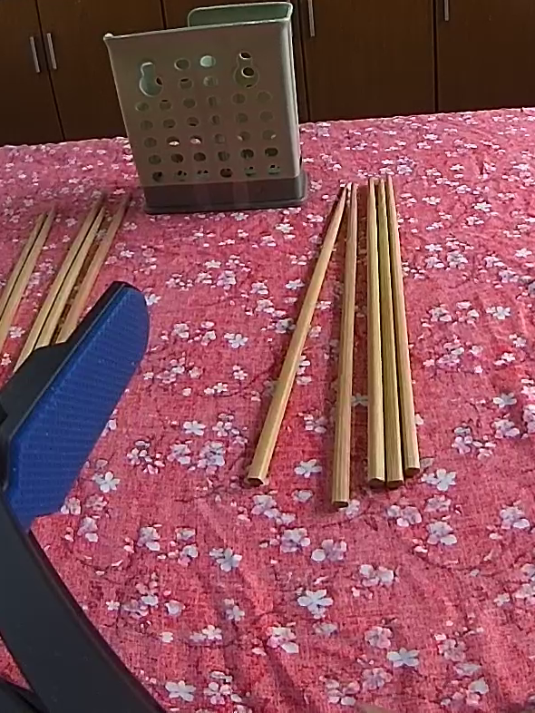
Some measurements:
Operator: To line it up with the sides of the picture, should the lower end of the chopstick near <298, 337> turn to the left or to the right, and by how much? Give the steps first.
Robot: Ends: lower <253, 484>; upper <345, 187>
Result: turn it right by 17 deg
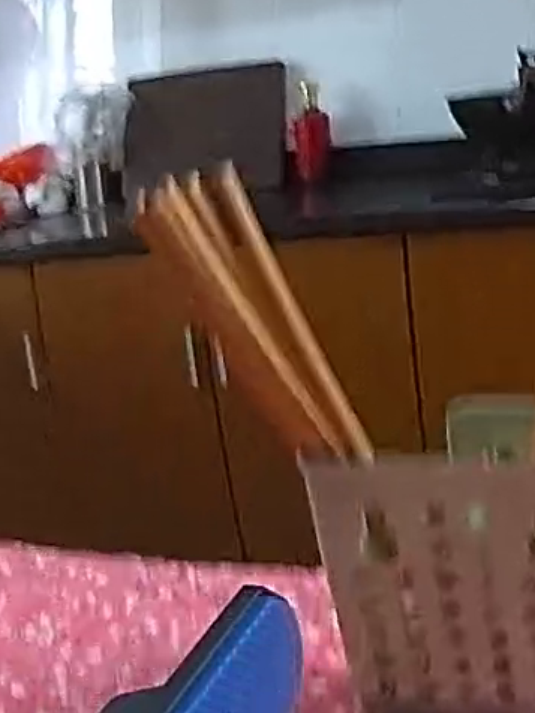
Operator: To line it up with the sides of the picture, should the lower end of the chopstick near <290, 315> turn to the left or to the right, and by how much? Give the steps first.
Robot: Ends: lower <365, 462>; upper <222, 165>
Result: turn it left by 26 deg
